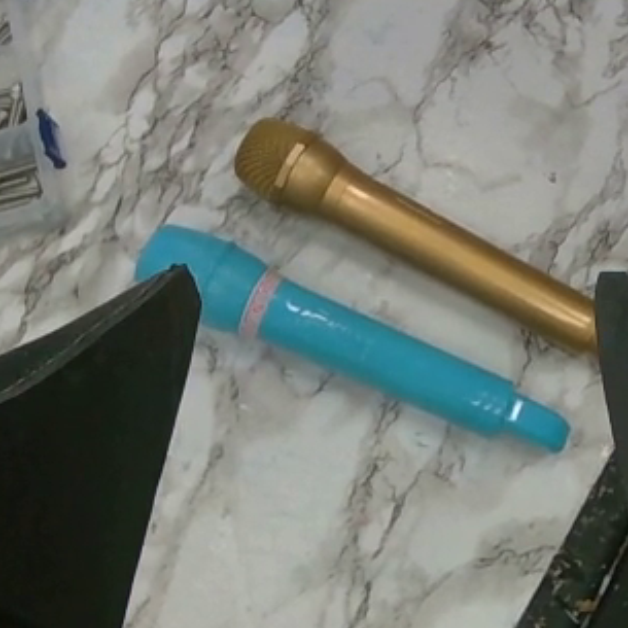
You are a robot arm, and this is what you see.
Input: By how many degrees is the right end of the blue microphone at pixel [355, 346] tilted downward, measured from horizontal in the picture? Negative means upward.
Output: 24
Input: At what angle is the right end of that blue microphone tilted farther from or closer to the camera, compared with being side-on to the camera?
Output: 1 deg closer
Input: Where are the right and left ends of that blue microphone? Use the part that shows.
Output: [566, 440] and [143, 249]
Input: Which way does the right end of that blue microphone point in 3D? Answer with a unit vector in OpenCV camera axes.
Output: (0.91, 0.42, -0.07)
